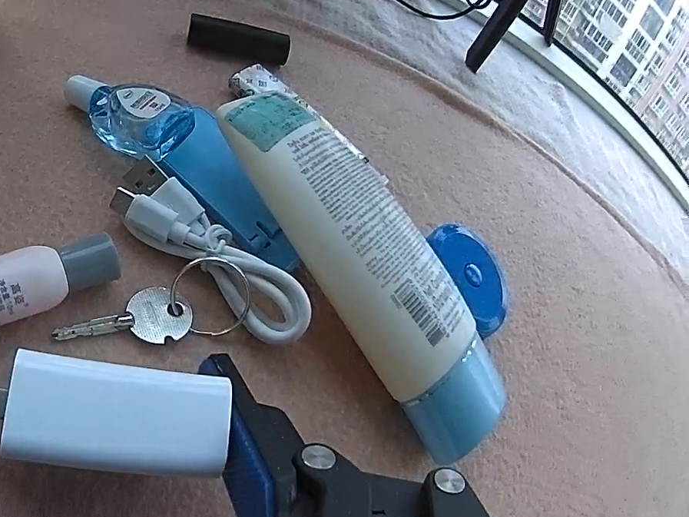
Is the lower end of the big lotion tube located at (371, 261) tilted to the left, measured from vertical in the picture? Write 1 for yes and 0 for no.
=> 0
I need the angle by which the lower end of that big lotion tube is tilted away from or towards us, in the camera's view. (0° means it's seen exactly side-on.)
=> 0°
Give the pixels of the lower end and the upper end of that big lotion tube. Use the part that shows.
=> (476, 447) and (237, 92)
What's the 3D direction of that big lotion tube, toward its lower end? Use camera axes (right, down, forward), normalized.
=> [0.59, 0.81, -0.03]
